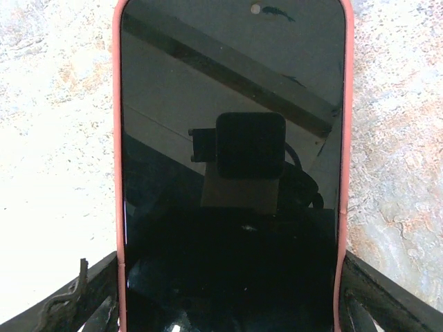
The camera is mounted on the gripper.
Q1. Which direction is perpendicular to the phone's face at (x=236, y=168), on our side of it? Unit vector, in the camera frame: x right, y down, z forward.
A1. (-0.05, 0.03, -1.00)

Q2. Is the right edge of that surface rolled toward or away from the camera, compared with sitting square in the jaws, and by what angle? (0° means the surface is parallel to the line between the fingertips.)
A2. Toward by 2 deg.

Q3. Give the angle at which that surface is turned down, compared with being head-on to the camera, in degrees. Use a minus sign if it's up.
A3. 2

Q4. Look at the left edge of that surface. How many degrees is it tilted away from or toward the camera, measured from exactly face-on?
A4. 0 deg.

